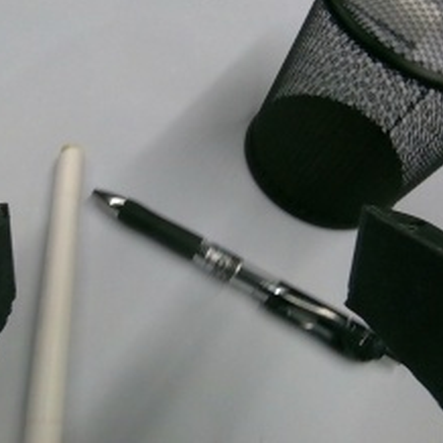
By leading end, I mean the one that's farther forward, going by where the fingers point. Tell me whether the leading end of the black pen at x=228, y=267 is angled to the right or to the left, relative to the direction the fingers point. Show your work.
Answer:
Ends: left x=95, y=190; right x=384, y=357
Axis, right to left (right, down, forward): [-0.87, -0.49, -0.03]
Fingers: [-0.16, -0.35, 0.92]
Result: left
